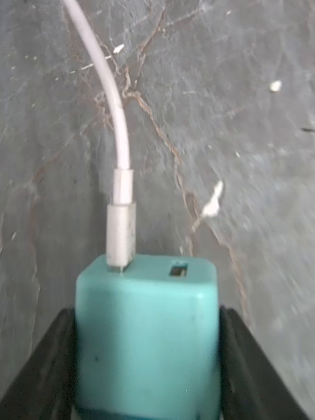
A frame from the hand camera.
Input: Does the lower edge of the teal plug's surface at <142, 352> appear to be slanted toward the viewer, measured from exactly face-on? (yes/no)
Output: no
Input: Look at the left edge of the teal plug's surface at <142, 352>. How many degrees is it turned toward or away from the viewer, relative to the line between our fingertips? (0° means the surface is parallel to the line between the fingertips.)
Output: 9 degrees away
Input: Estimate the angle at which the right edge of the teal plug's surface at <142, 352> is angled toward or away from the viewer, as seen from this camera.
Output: 10 degrees toward
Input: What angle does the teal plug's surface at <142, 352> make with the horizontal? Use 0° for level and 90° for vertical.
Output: 6 degrees
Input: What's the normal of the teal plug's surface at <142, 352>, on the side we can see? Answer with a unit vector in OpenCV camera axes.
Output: [-0.12, 0.08, -0.99]
